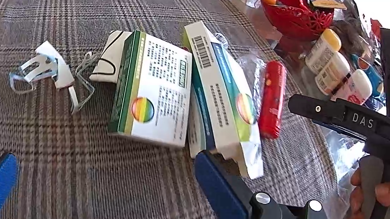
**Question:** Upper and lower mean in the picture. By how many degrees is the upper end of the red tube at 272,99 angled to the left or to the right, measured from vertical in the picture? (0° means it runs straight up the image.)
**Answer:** 8° to the right

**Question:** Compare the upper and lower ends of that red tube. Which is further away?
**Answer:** the upper end

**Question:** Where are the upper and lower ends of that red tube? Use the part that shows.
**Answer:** 276,60 and 265,138

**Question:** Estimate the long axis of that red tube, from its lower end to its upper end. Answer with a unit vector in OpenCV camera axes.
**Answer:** [0.28, -0.93, 0.26]

